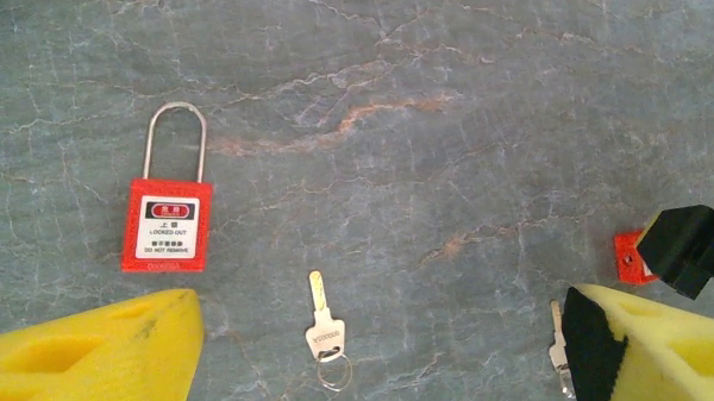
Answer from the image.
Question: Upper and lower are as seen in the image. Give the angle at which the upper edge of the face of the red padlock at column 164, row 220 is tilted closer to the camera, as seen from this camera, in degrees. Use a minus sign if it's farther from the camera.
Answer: 2

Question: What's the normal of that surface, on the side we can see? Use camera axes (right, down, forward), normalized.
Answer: [0.39, 0.00, -0.92]

